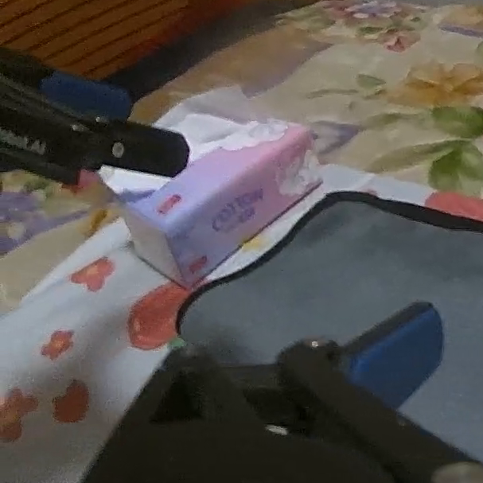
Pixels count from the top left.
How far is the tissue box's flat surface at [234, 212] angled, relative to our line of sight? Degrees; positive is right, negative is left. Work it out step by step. Normal (right, down, forward): [0.60, 0.28, -0.75]
Result: 37
